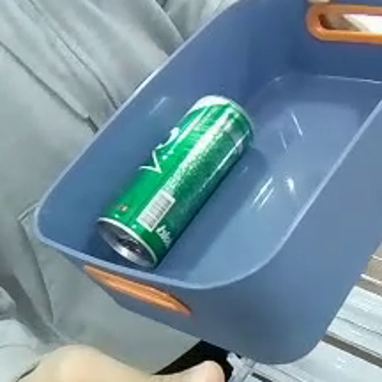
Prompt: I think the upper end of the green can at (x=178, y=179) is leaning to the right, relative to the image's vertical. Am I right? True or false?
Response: true

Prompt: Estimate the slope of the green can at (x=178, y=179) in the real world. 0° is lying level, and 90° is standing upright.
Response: 2 degrees

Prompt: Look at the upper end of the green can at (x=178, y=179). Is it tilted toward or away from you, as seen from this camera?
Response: away from me

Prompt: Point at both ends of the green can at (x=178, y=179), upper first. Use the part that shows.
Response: (x=236, y=104) and (x=123, y=256)

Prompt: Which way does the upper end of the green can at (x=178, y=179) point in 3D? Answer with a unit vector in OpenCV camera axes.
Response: [0.52, -0.73, 0.44]

